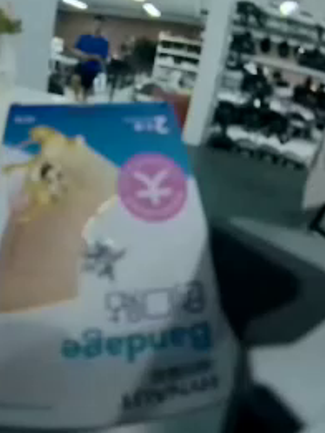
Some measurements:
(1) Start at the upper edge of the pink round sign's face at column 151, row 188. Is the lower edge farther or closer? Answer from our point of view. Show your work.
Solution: Normal (right, down, forward): (0.26, -0.24, -0.93)
Result: Closer.
